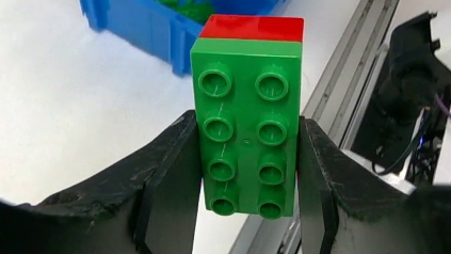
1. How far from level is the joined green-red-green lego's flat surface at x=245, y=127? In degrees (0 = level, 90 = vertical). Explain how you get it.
Normal (right, down, forward): [-0.14, 0.59, -0.79]
Up: [0.11, -0.46, -0.88]
Result: 66°
